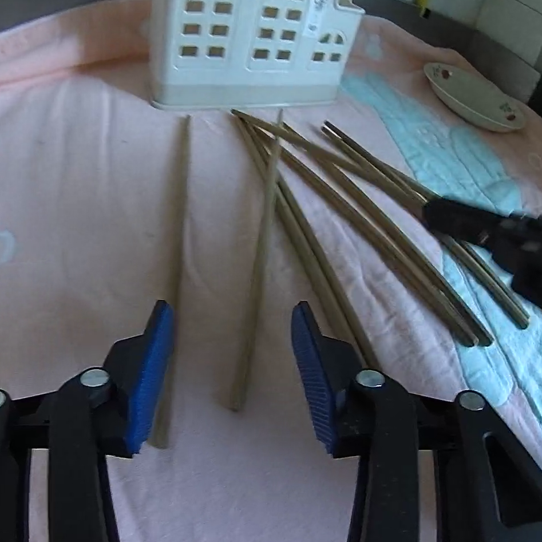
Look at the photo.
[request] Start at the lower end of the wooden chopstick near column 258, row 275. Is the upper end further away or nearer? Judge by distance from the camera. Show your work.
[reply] Ends: upper column 277, row 137; lower column 236, row 411
Axis, lower to upper (right, down, forward): (0.10, -0.80, 0.59)
Result: further away
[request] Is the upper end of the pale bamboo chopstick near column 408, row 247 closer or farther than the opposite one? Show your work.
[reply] Ends: upper column 317, row 156; lower column 490, row 344
Axis, lower to upper (right, down, forward): (-0.56, -0.74, 0.37)
Result: farther
